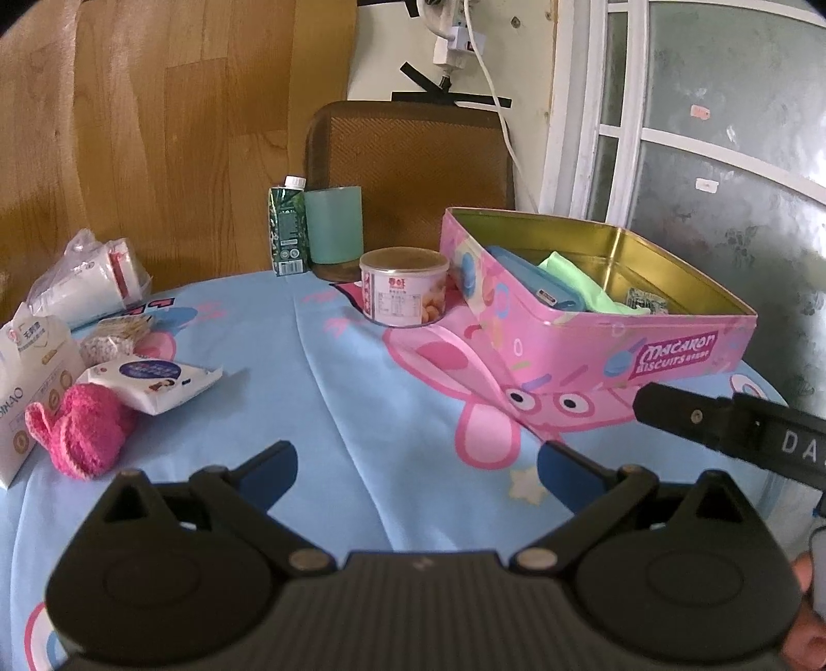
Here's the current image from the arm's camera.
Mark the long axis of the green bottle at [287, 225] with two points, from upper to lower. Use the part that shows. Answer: [285, 176] and [291, 274]
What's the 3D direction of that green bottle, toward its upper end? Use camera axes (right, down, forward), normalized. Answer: x=-0.01, y=-0.93, z=-0.36
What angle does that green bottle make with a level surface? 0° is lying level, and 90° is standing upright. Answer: 81 degrees
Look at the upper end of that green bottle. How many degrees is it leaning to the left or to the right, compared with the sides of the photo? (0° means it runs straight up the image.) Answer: left by 3 degrees
